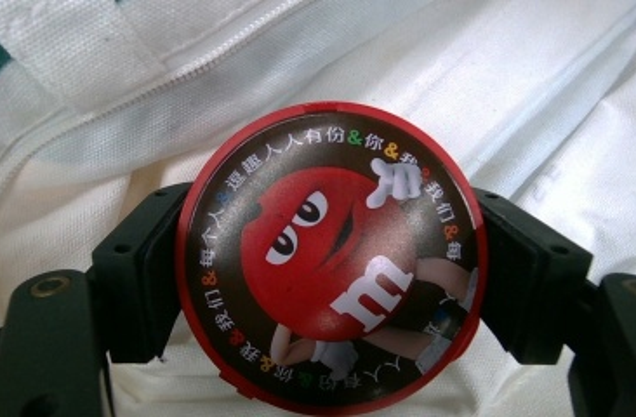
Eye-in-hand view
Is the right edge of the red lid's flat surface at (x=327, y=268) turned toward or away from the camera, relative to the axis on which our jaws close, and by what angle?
0°
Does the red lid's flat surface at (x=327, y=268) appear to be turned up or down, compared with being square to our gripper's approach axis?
Up
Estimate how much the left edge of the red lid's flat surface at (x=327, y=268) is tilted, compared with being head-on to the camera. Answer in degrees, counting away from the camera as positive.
-5
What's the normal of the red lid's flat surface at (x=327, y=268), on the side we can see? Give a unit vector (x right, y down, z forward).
[0.06, -0.02, -1.00]
